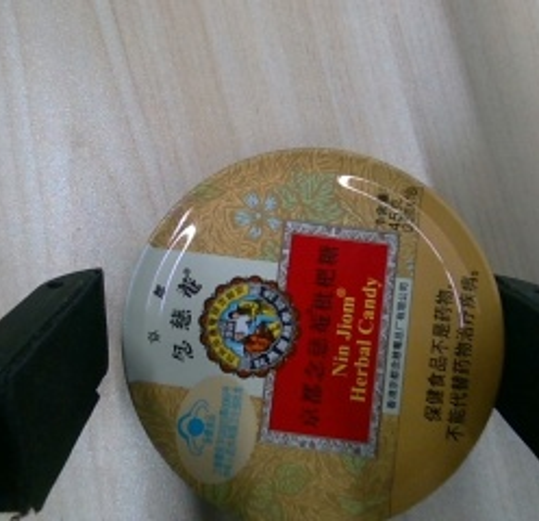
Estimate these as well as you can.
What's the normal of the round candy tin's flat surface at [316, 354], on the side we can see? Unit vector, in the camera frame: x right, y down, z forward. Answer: (0.02, -0.08, -1.00)
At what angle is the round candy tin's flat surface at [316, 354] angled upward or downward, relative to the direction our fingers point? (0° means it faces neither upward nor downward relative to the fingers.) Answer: up by 22 degrees
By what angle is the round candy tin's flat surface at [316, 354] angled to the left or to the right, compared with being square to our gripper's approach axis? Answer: left by 3 degrees
